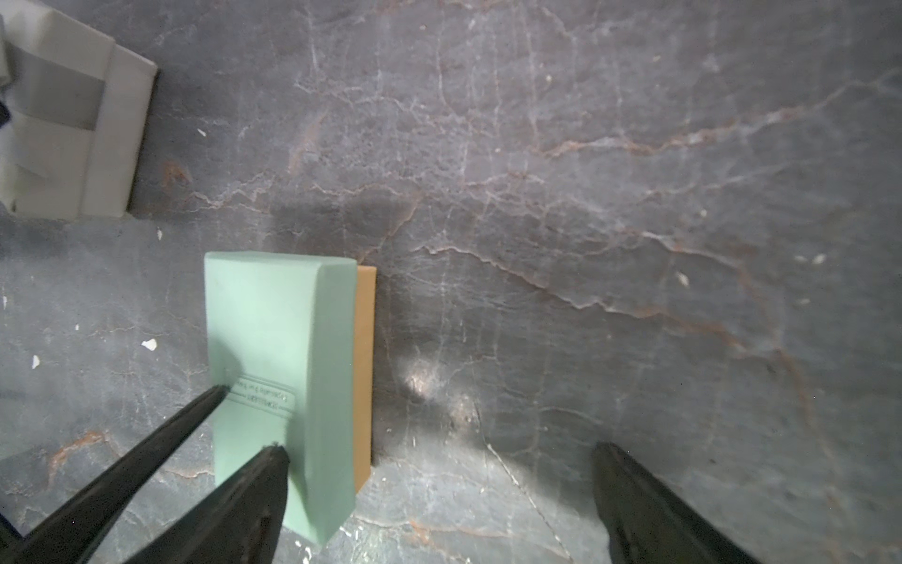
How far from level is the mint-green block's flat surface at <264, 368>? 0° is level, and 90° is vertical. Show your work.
Normal (right, down, forward): x=-0.33, y=0.11, z=-0.94
Up: x=-0.30, y=0.09, z=-0.95
Result: 2 deg
